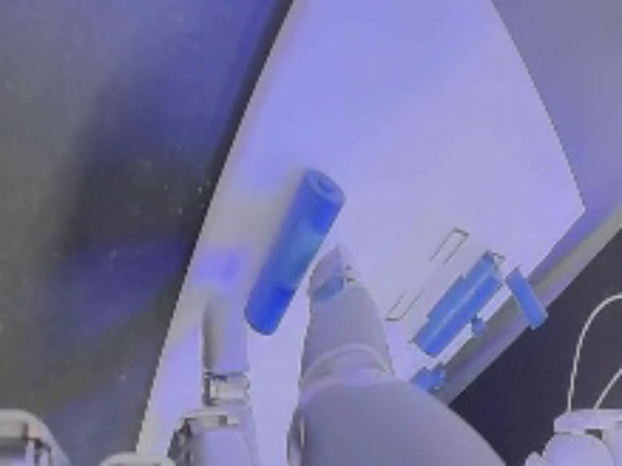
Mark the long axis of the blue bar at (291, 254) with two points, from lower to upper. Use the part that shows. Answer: (254, 327) and (330, 180)
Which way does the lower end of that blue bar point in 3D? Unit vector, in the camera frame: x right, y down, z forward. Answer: [-0.49, 0.74, 0.46]
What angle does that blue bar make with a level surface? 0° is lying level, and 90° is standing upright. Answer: 0 deg
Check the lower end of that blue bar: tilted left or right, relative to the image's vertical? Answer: Left
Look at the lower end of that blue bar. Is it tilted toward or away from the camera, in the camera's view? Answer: Away from the camera
